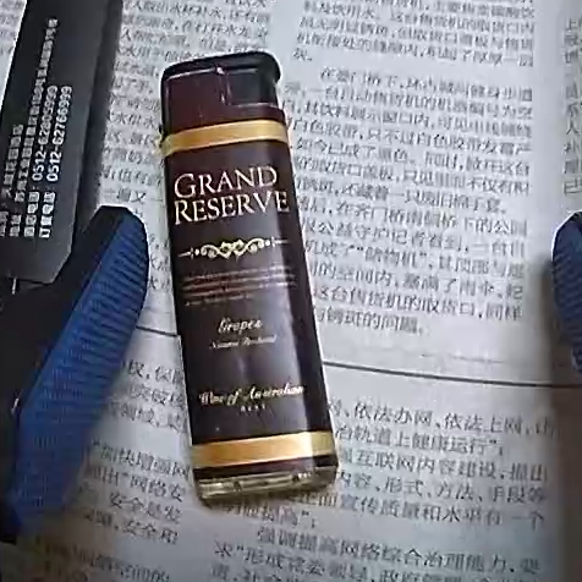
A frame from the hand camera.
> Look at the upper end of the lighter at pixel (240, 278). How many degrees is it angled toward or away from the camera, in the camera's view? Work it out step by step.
Ends: upper (219, 54); lower (270, 499)
Axis, lower to upper (right, down, forward): x=-0.13, y=-0.95, z=0.27
Result: 19° away.
